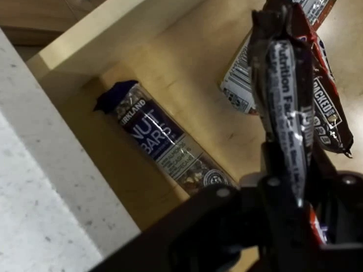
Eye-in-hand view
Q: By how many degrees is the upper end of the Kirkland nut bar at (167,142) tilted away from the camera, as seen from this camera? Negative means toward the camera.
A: 3
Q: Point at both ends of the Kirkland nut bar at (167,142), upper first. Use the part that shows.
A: (113,84) and (219,198)
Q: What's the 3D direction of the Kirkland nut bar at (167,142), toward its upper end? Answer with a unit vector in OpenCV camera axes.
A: [-0.68, -0.73, 0.03]
